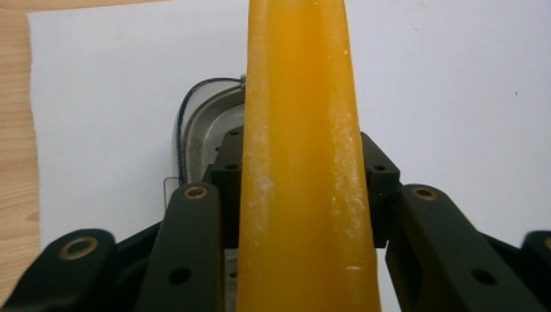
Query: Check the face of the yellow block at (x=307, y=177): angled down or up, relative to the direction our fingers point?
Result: Up
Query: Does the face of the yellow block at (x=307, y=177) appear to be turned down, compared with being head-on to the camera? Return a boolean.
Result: False
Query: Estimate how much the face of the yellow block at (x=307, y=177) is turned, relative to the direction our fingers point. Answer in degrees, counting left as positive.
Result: 0
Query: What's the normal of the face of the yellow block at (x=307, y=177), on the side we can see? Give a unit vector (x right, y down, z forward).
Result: x=-0.01, y=-0.30, z=-0.95
